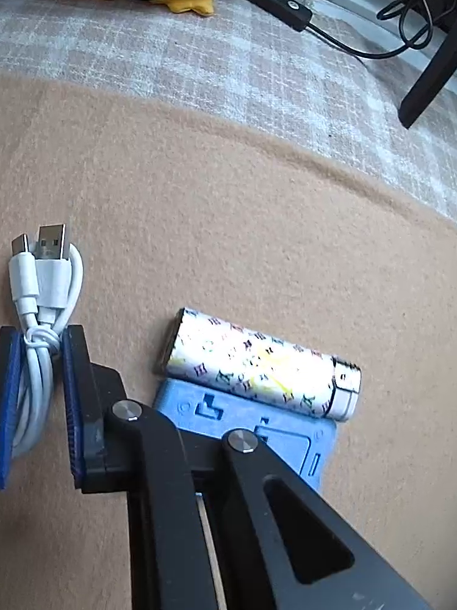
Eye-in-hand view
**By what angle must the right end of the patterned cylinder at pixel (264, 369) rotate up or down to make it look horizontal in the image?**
Turn it 17 deg up.

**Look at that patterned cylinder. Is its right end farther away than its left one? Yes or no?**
Yes.

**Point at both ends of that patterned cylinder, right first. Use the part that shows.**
(359, 397) and (168, 338)

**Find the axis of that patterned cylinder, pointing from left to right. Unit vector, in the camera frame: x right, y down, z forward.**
x=0.92, y=0.31, z=0.24

